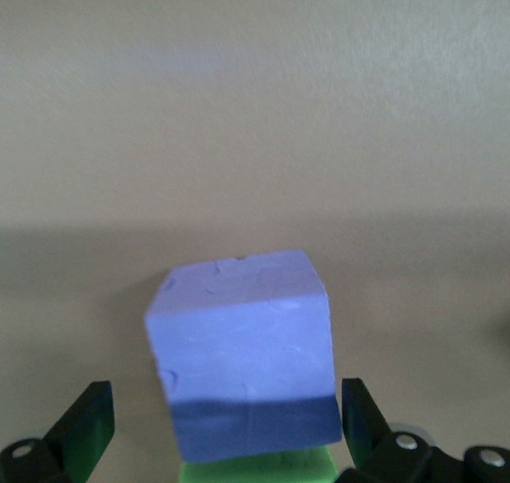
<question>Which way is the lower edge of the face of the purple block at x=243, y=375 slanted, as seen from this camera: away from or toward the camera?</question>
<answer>away</answer>
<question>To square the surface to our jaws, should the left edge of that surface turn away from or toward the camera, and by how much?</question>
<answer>turn it 1 degree away from the camera</answer>
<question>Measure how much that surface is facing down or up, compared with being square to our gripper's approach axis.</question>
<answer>6 degrees down</answer>
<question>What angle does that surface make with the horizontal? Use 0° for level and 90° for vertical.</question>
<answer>1 degree</answer>
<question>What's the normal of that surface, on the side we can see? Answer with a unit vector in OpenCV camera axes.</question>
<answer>(0.02, 0.22, -0.97)</answer>
